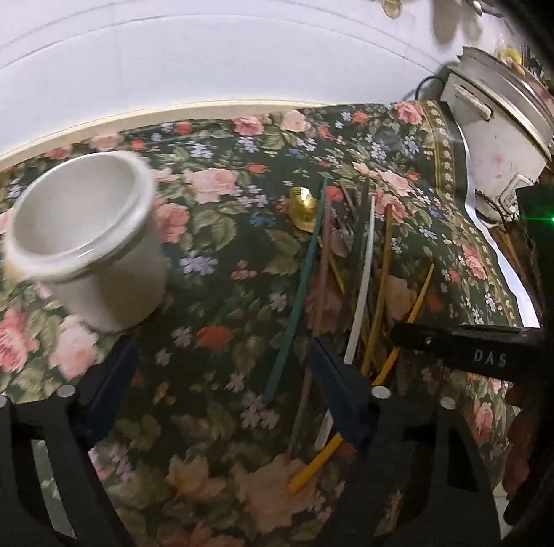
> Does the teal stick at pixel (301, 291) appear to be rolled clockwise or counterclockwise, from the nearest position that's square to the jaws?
CW
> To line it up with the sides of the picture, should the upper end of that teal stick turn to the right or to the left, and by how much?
turn it left by 15 degrees
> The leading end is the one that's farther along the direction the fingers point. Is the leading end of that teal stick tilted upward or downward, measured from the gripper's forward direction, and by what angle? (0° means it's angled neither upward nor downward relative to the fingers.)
up by 43 degrees
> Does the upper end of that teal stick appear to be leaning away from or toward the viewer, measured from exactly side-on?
away
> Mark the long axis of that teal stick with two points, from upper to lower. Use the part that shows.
(326, 177) and (265, 403)
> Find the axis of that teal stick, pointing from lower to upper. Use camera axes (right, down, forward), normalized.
[0.27, -0.79, 0.55]
